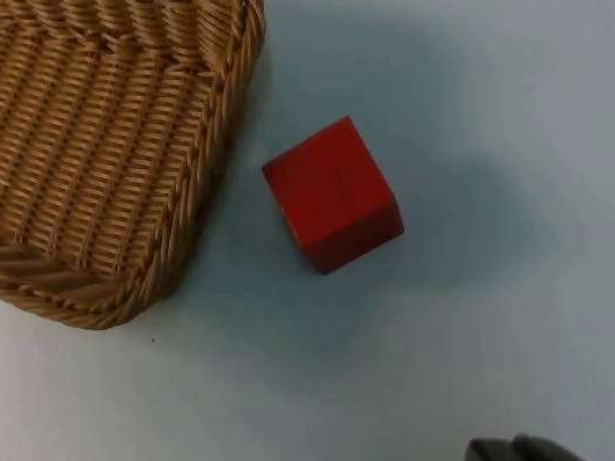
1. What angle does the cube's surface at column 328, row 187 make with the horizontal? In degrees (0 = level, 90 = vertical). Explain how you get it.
Normal (right, down, forward): x=-0.25, y=-0.30, z=-0.92
Up: x=-0.23, y=-0.30, z=-0.93
Result: 2°
